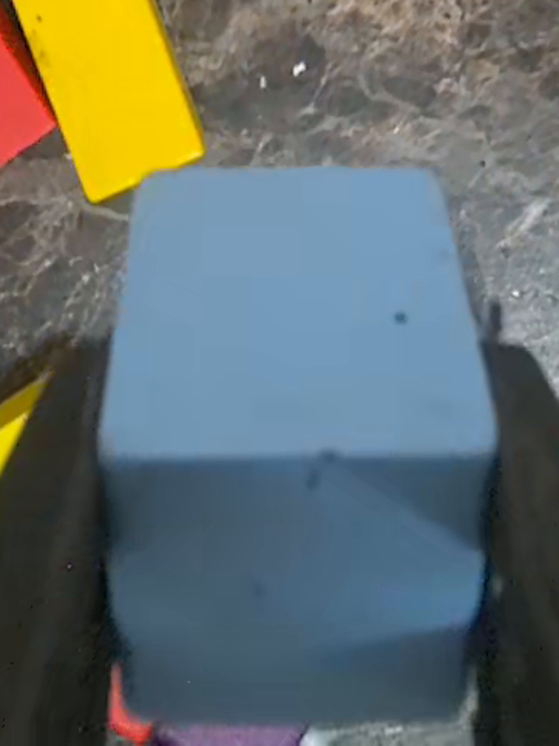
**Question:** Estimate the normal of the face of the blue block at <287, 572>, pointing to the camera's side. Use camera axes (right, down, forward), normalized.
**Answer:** x=0.00, y=0.63, z=-0.77

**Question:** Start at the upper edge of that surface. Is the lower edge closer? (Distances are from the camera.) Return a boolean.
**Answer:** False

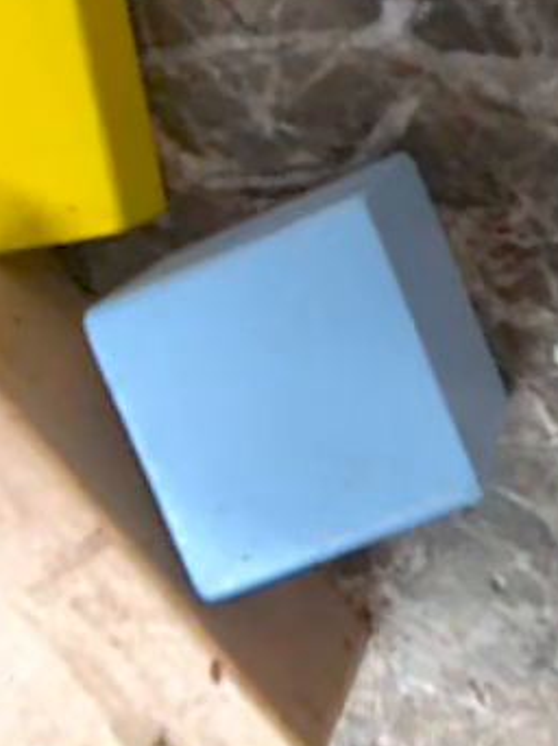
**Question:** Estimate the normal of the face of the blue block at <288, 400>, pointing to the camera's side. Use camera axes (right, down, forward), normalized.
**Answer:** x=-0.22, y=0.27, z=-0.94

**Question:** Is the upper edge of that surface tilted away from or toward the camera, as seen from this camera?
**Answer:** Toward.

